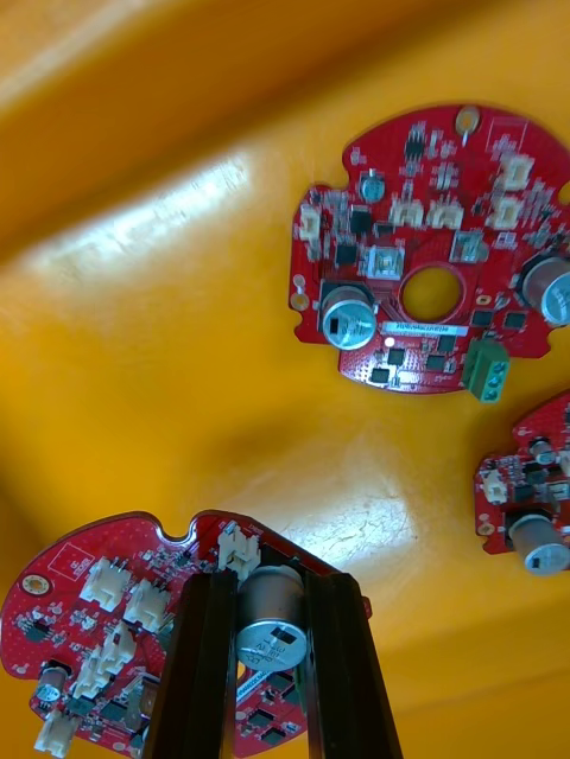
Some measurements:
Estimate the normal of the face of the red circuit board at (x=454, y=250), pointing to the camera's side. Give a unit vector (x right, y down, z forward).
x=-0.06, y=0.49, z=-0.87

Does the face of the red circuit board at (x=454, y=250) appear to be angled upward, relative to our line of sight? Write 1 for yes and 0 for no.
0

